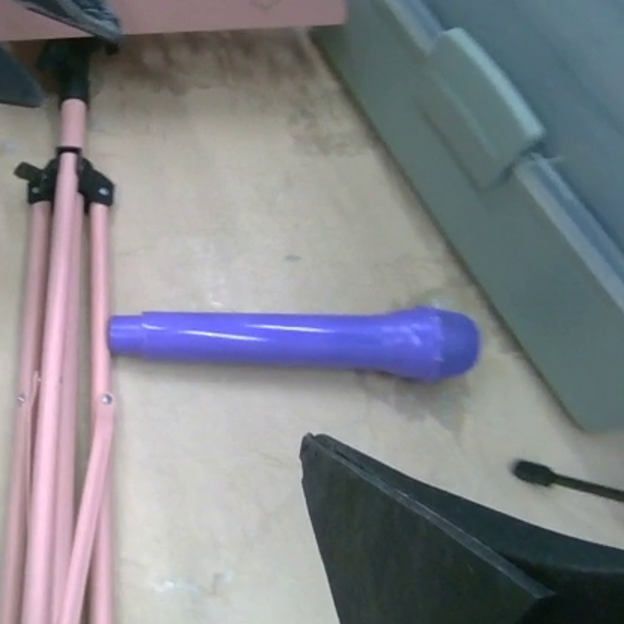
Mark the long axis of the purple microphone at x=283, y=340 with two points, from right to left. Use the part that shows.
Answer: x=479, y=349 and x=108, y=332
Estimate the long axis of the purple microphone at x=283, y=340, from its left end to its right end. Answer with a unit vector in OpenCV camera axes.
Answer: (0.97, 0.04, 0.23)
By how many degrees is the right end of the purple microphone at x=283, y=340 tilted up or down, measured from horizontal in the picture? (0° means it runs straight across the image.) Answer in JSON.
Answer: {"direction": "down", "degrees": 3}
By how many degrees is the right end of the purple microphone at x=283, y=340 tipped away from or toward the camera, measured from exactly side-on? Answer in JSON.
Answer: {"direction": "away", "degrees": 12}
